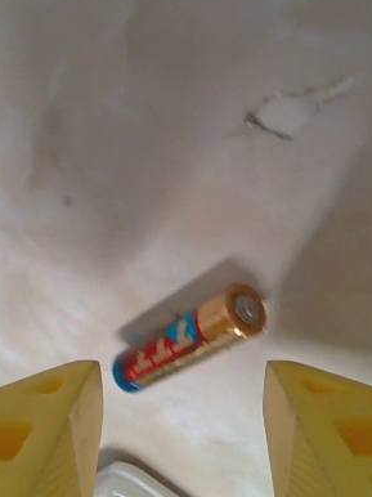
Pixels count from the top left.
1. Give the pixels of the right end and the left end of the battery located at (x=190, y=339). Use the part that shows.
(x=262, y=299) and (x=114, y=379)
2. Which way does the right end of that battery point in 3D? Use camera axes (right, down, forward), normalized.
x=0.61, y=-0.44, z=-0.65
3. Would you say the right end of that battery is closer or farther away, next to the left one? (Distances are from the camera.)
closer
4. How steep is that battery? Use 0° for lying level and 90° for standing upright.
2°
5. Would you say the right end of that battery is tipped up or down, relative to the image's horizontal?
up
